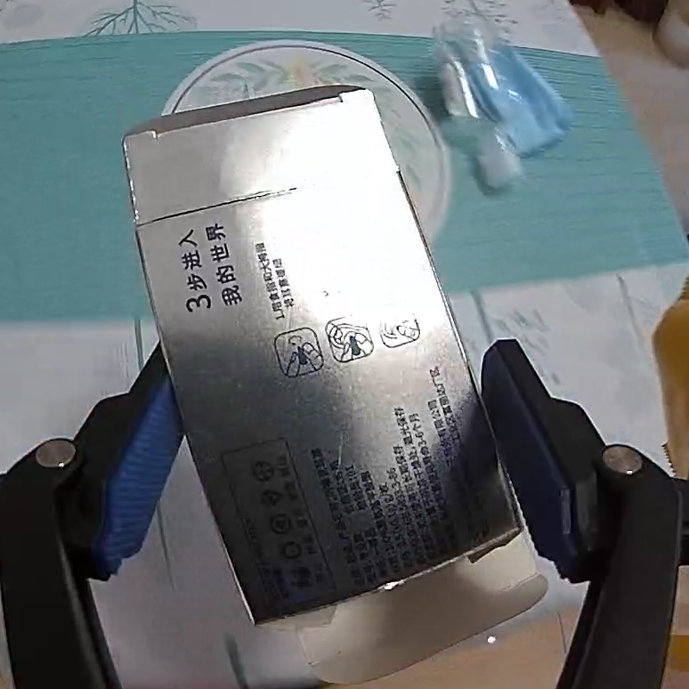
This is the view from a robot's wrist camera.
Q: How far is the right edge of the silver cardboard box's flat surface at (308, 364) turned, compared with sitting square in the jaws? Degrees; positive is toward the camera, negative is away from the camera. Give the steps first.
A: Normal (right, down, forward): (0.14, -0.09, -0.99)
Line between the fingertips: (1.00, 0.00, 0.04)
Result: -6
